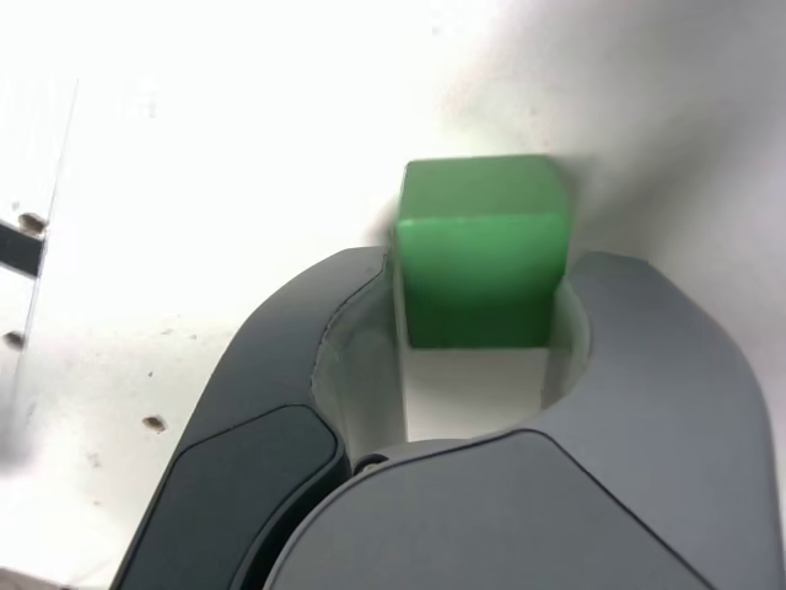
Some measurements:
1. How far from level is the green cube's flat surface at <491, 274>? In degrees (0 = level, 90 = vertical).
10 degrees
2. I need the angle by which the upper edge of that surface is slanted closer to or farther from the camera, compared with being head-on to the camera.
Closer to the camera by 23 degrees
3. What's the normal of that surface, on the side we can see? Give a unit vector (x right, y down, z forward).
x=-0.13, y=0.44, z=-0.89
